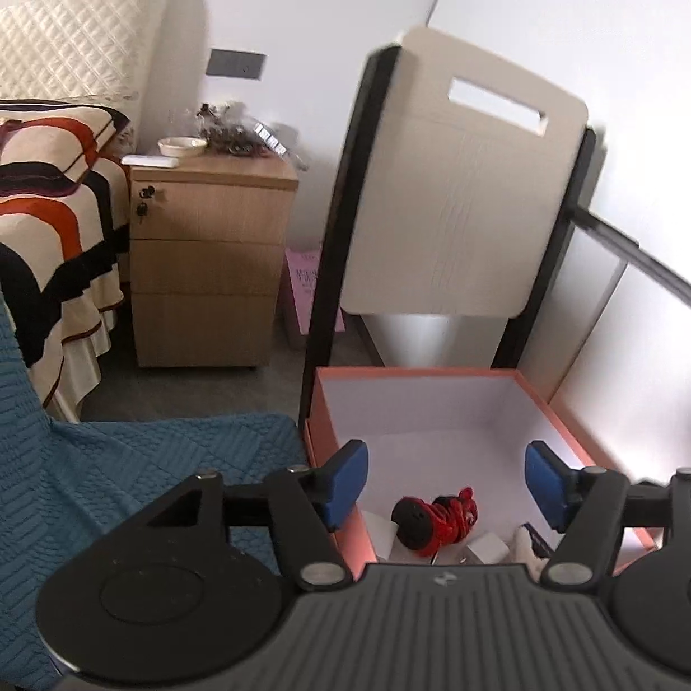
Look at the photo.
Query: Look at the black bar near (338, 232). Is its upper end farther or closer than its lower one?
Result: Closer.
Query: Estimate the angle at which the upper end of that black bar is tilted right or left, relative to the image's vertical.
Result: Right by 12°.
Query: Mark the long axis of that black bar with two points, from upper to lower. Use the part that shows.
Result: (390, 43) and (307, 427)
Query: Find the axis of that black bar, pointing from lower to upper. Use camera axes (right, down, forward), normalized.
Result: x=0.16, y=-0.84, z=-0.51
